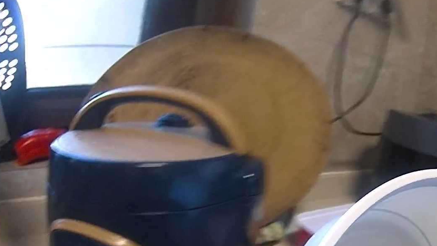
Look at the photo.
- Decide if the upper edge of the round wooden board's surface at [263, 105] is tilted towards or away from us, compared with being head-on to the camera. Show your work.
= Normal (right, down, forward): x=0.16, y=-0.18, z=-0.97
Result: away from us
